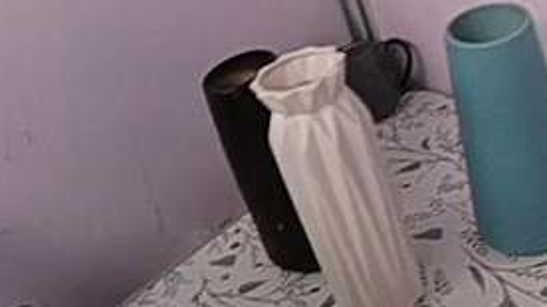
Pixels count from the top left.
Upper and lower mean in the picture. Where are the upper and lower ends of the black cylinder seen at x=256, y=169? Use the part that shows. x=216, y=61 and x=295, y=277
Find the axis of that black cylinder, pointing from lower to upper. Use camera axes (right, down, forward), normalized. (-0.29, -0.84, -0.46)
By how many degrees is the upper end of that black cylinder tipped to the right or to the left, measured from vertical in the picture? Left by 20°
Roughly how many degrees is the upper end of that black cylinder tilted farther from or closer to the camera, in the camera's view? Closer by 29°
